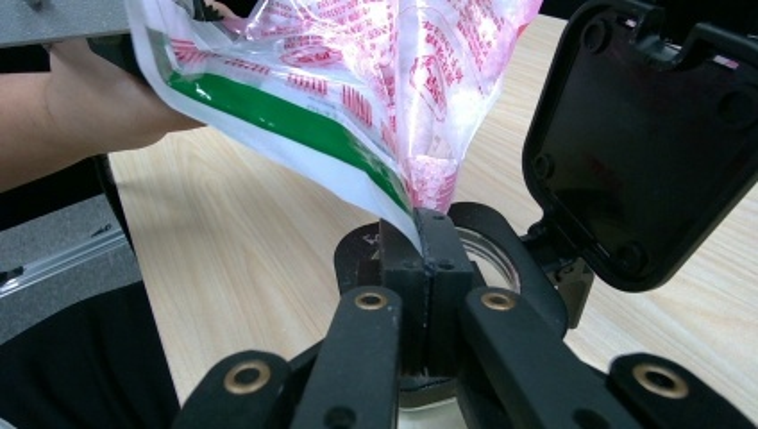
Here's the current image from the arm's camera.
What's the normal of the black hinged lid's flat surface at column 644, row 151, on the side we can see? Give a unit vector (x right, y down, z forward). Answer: x=-0.97, y=0.13, z=-0.18
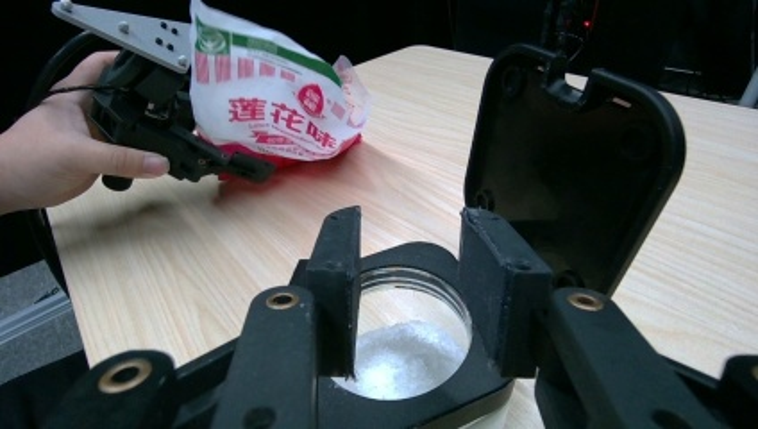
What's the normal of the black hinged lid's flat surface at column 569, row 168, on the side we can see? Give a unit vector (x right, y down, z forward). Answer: x=-0.94, y=0.19, z=-0.27
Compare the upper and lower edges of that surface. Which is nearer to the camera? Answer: upper
